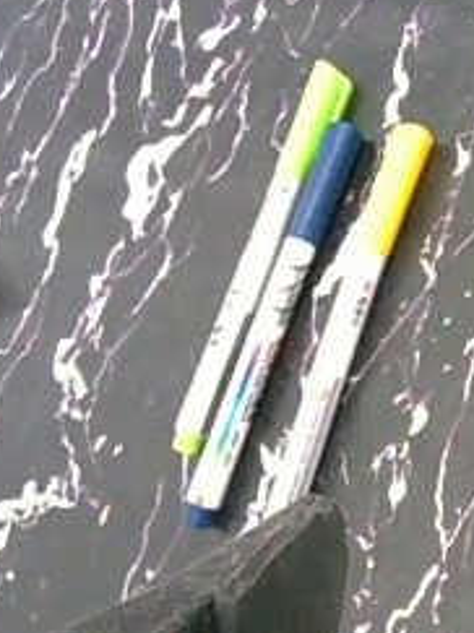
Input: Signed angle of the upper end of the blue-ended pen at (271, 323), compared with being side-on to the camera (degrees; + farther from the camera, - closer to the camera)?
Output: 1
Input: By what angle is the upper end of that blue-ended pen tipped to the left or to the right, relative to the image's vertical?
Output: 21 degrees to the right
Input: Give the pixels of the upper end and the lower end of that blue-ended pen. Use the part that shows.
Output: (347, 123) and (195, 526)
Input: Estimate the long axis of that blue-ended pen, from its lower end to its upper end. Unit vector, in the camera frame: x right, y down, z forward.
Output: (0.35, -0.94, 0.01)
